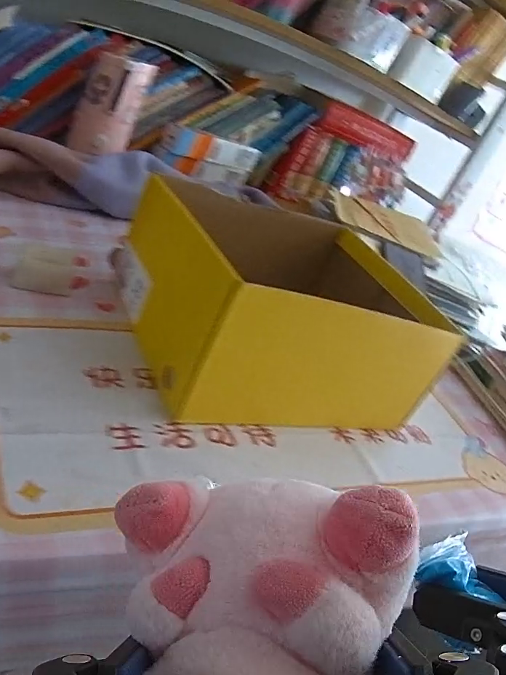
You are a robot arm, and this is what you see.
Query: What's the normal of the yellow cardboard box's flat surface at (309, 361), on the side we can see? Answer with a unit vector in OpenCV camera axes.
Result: (0.38, 0.60, -0.70)
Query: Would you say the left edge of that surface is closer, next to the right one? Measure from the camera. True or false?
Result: True
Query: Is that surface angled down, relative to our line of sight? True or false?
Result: True
